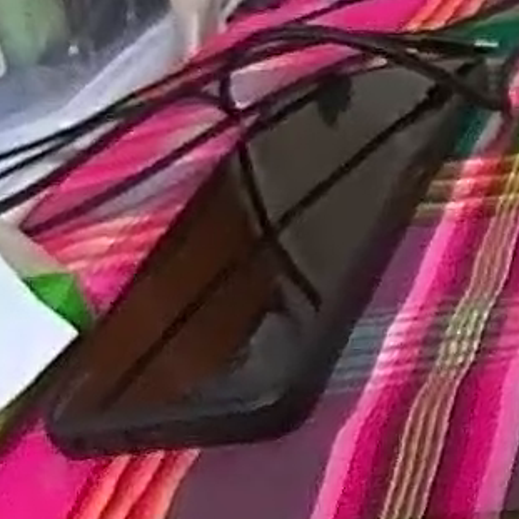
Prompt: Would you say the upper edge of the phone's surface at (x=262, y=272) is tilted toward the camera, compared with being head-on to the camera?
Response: no

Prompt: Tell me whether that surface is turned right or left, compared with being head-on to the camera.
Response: left

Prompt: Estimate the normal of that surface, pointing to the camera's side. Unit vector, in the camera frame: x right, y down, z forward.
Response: x=-0.34, y=-0.82, z=-0.46

